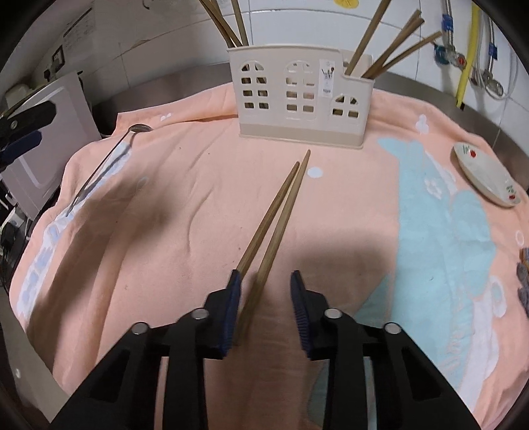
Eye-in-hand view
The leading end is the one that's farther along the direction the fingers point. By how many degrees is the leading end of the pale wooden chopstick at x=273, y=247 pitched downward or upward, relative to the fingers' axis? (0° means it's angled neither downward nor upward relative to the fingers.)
Up by 38 degrees.
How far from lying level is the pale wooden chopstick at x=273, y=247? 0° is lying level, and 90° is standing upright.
0 degrees.
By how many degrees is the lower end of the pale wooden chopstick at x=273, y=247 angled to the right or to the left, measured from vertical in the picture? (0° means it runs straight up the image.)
Left by 21 degrees.
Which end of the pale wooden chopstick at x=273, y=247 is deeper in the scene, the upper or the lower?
Upper.
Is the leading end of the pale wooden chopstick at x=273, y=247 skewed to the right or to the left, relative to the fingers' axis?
Right.
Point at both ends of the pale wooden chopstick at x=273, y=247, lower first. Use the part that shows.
x=234, y=344 and x=308, y=149
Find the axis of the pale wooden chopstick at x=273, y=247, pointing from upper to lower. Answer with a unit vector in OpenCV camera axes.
(-0.33, 0.72, -0.61)
